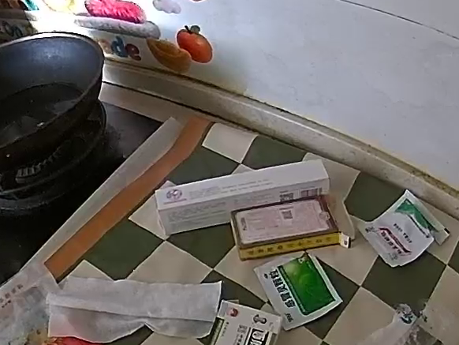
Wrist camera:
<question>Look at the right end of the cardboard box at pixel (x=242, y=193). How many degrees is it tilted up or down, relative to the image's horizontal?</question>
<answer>Up by 15 degrees</answer>
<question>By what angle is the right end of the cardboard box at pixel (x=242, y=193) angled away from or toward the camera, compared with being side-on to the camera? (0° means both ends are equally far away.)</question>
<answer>Away by 3 degrees</answer>
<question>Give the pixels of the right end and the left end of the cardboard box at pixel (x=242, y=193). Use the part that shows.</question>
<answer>(x=326, y=171) and (x=158, y=217)</answer>
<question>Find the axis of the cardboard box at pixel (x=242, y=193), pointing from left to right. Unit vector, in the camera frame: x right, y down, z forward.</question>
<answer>[0.96, -0.28, 0.03]</answer>
